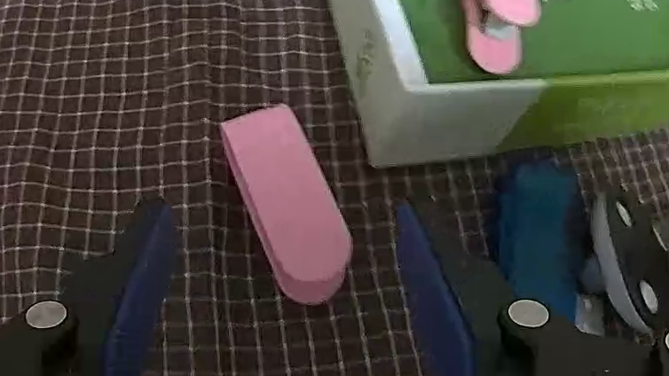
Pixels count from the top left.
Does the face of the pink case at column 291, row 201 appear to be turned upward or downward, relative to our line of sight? Up
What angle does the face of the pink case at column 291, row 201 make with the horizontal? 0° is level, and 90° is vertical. 2 degrees
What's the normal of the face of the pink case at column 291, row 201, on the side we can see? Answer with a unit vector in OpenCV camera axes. [0.15, -0.38, -0.91]
